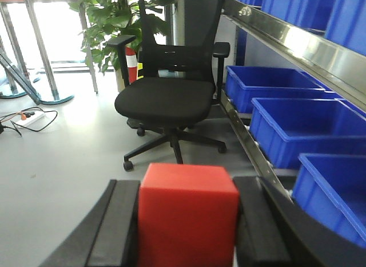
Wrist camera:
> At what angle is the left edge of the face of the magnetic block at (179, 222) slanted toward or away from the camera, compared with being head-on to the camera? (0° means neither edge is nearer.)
3 degrees toward the camera
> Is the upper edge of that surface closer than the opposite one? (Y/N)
Y
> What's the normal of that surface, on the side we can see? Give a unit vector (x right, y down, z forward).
[0.05, 0.31, -0.95]
